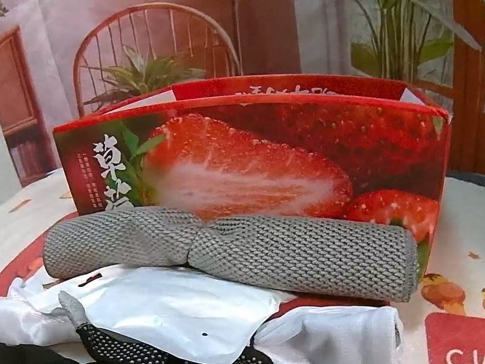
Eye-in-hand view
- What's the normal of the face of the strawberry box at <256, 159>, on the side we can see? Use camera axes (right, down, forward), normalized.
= x=-0.32, y=0.36, z=-0.88
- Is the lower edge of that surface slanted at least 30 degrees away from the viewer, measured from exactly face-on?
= no
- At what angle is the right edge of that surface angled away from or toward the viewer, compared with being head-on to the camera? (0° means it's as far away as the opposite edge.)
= 18 degrees toward
